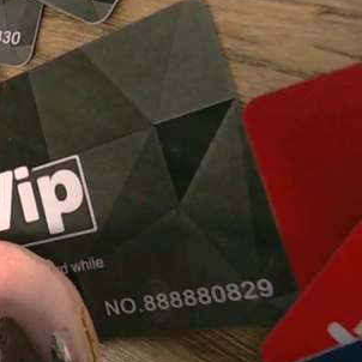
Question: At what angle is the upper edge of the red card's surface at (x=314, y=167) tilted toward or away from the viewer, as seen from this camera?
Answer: away from the viewer by 2 deg

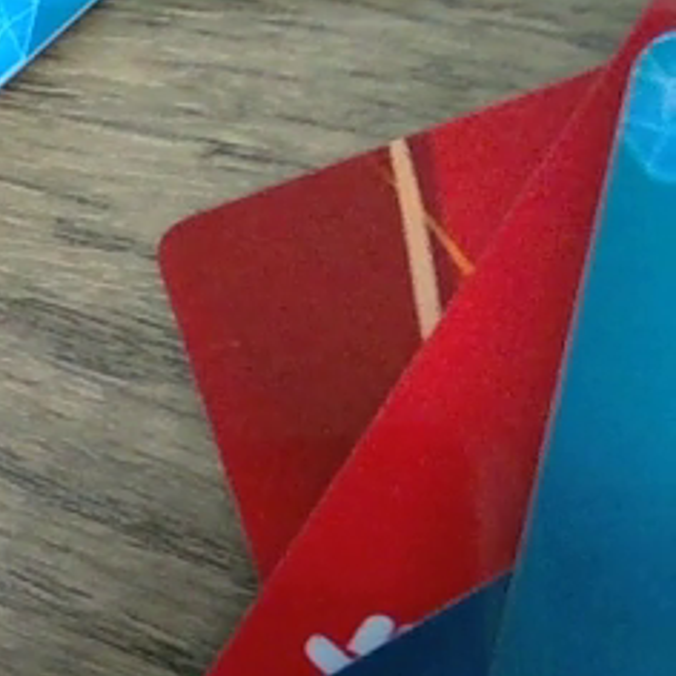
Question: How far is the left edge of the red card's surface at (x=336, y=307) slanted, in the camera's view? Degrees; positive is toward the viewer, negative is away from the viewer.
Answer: 3

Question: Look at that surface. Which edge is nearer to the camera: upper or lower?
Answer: the lower edge

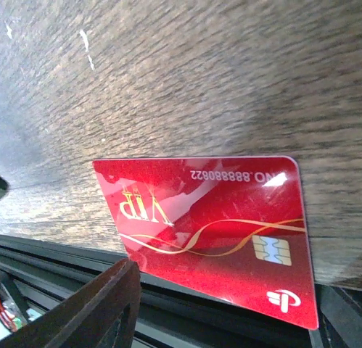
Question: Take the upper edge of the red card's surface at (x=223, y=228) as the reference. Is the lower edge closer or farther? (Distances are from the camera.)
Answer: farther

